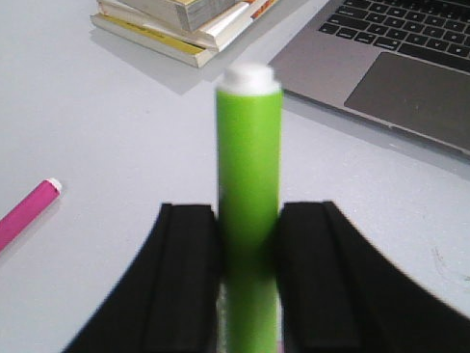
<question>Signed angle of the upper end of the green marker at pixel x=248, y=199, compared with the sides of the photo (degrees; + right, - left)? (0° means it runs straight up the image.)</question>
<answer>0</answer>
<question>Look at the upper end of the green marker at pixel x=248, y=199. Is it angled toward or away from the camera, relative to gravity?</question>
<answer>away</answer>
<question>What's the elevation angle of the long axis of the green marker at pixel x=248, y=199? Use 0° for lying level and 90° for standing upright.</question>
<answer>64°</answer>
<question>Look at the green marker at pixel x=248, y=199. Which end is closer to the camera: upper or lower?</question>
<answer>upper</answer>
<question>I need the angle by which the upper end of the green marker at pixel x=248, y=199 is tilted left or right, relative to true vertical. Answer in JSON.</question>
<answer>{"direction": "right", "degrees": 8}</answer>
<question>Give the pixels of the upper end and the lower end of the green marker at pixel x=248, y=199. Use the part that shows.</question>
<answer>x=248, y=64 and x=248, y=352</answer>
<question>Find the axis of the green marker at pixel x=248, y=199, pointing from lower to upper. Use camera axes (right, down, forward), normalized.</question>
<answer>x=-0.01, y=-0.90, z=-0.44</answer>
